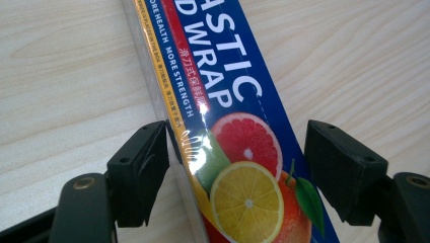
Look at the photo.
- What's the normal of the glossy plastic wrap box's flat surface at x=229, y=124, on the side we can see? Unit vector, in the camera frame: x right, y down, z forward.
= [0.18, -0.22, -0.96]
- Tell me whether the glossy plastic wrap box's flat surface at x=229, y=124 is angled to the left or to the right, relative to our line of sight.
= Right.
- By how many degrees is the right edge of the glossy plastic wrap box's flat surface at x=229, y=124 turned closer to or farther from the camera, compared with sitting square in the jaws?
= Farther by 11°.
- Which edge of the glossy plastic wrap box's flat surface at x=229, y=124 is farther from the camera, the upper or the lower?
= Upper.
